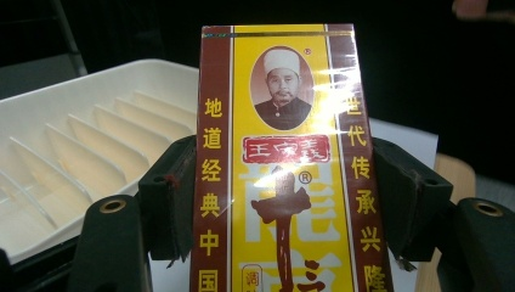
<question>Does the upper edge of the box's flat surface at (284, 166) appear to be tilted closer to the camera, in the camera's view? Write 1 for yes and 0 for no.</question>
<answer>0</answer>
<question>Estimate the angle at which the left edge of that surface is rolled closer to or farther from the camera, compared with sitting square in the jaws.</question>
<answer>closer by 2°</answer>
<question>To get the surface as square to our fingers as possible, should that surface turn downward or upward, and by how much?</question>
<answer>turn it down by 36°</answer>
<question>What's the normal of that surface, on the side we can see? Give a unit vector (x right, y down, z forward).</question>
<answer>(0.03, -0.30, -0.95)</answer>
